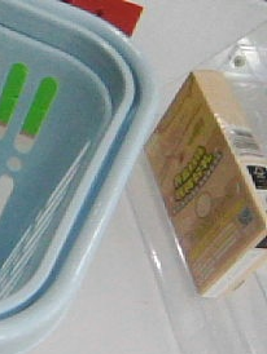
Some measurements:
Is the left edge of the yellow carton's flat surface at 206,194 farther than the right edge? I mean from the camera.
Yes.
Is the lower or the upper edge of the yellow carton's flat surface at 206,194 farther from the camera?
Upper.
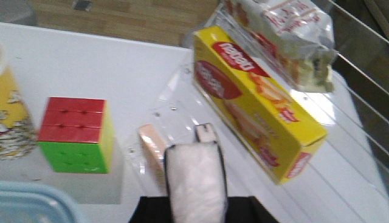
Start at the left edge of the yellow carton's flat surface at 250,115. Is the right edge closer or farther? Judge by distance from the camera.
Closer.
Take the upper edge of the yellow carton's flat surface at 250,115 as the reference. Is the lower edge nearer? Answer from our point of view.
No.
